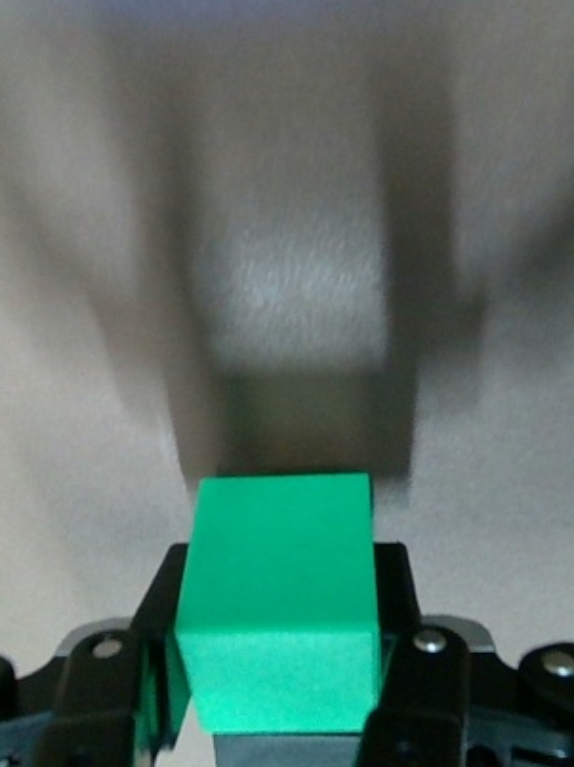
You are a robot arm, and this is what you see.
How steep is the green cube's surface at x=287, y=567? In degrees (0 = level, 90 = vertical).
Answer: 85 degrees
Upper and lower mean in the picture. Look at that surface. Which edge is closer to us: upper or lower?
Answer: The lower edge
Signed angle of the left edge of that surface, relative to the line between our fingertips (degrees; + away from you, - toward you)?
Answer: 0
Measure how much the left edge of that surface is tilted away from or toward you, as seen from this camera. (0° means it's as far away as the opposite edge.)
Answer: Away from me by 4 degrees
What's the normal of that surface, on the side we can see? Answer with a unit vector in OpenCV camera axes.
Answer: (-0.05, -0.84, -0.54)
